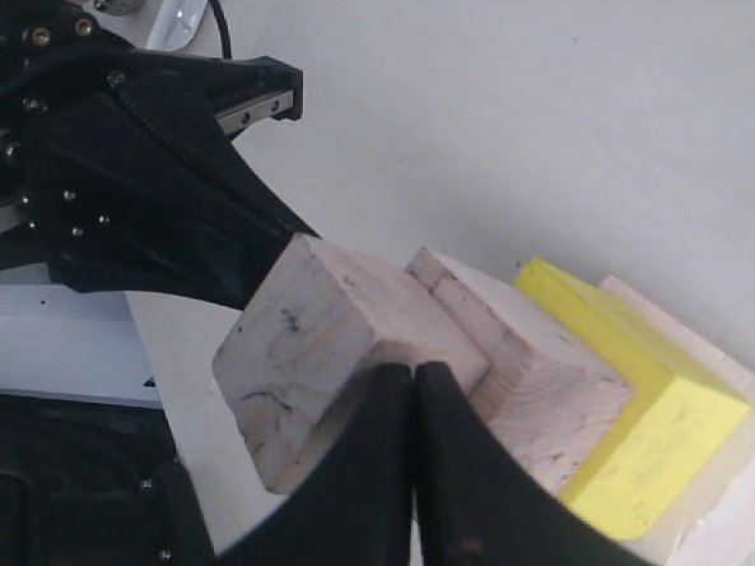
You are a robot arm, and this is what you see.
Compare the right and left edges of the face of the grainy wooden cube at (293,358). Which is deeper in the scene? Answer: The left edge.
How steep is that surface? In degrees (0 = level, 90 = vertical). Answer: 3 deg.
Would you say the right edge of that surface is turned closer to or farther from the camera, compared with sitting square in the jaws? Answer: Closer to the camera.
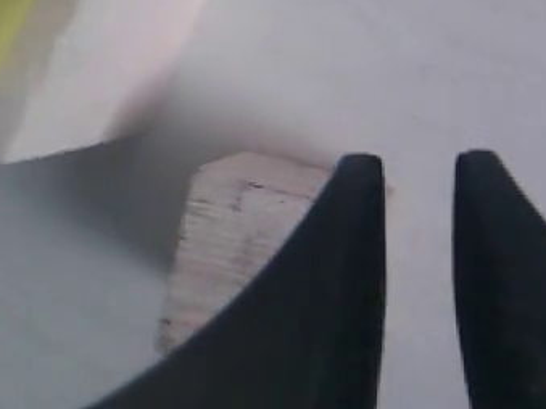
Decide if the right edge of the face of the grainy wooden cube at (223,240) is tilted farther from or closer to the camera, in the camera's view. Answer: Closer to the camera.
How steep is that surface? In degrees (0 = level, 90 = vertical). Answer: 0 deg.
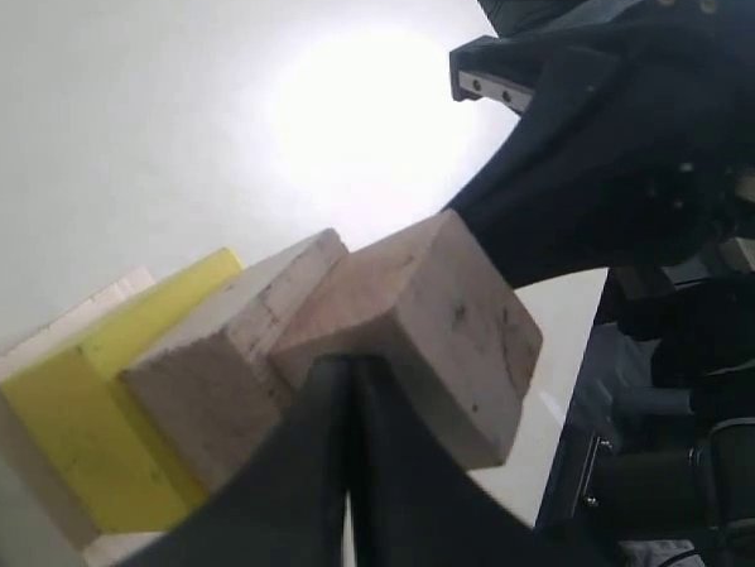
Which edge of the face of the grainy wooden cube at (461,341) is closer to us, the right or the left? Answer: The left edge.
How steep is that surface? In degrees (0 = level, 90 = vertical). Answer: 2 deg.
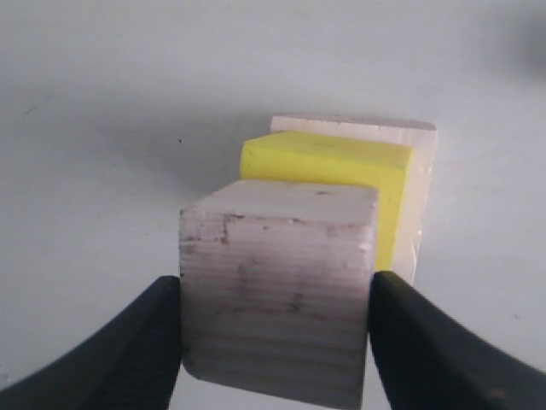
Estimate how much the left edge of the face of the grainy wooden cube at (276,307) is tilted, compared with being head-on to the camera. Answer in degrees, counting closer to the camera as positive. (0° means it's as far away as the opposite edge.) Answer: -12
